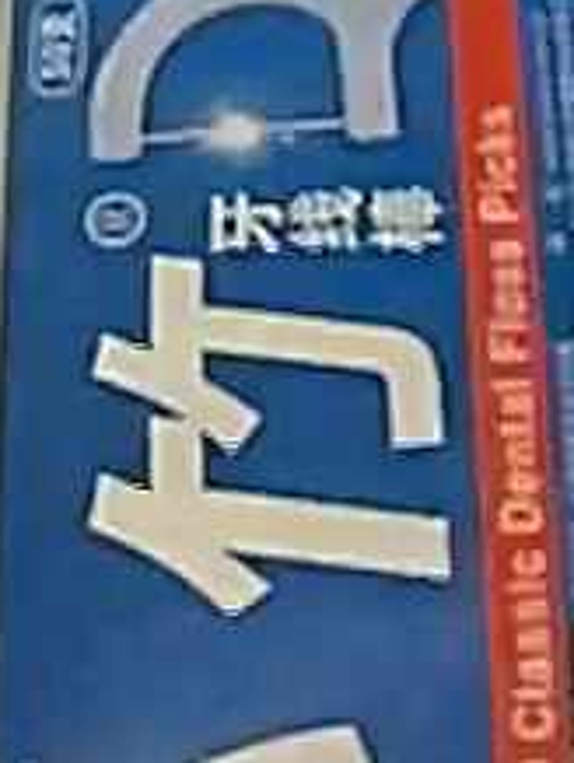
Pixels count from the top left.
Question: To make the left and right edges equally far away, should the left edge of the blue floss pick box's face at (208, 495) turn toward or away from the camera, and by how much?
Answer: turn it 4 degrees toward the camera

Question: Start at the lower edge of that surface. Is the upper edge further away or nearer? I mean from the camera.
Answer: further away

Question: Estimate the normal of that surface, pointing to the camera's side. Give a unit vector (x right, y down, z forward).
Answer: x=-0.04, y=-0.43, z=-0.90

